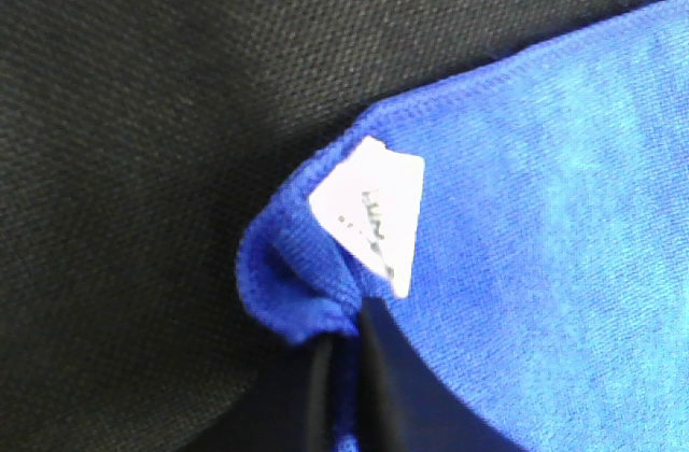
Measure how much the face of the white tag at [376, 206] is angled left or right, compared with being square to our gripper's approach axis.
Right by 23 deg.
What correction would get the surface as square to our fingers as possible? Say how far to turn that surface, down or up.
Turn it down by 19 deg.
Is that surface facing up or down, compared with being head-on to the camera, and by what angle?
Down by 3 deg.
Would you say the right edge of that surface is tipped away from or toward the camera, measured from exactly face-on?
Away.
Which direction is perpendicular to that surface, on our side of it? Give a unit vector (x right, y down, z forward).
(0.40, 0.08, -0.91)
